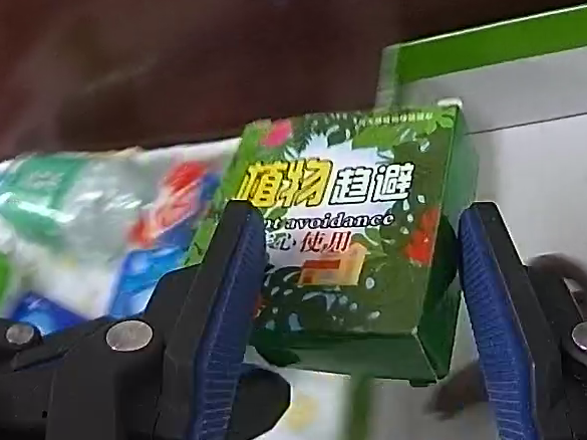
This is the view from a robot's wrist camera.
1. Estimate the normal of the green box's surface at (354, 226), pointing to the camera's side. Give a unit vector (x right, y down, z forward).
(-0.38, -0.43, -0.82)
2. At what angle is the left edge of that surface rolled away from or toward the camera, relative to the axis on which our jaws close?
18° away
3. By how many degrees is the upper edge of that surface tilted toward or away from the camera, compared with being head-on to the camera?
26° away
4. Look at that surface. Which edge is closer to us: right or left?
Right
